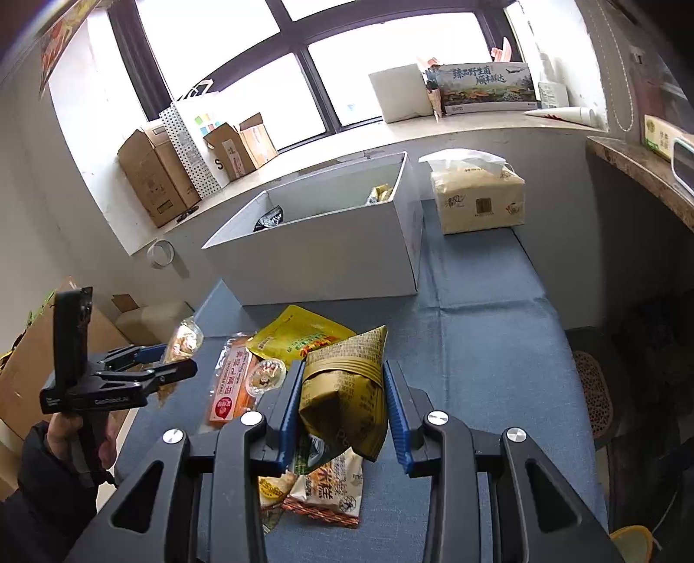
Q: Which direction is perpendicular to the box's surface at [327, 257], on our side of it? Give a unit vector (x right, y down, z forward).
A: (-0.25, 0.66, -0.71)
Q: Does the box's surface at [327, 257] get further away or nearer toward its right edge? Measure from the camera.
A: nearer
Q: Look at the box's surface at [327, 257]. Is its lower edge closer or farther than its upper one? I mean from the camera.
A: farther
